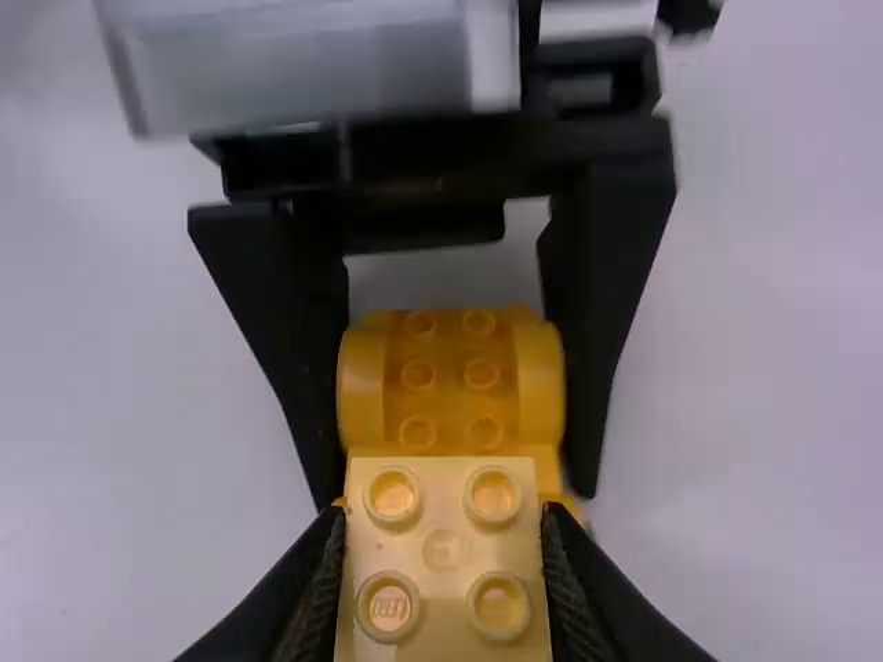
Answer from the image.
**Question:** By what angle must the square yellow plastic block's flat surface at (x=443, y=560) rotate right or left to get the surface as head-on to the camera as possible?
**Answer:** turn it right by 3°

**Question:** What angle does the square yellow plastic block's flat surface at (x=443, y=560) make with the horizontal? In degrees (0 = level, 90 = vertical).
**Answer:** 5°

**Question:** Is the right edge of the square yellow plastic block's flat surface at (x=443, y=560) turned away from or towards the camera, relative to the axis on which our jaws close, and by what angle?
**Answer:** towards the camera by 2°

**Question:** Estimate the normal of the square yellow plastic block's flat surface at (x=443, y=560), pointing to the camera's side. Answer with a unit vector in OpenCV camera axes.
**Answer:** [-0.05, -0.49, -0.87]

